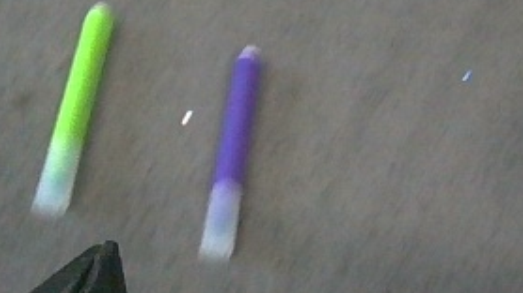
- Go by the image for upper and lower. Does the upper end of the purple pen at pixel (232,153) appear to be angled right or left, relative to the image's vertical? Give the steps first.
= Ends: upper (250,47); lower (214,260)
Result: right
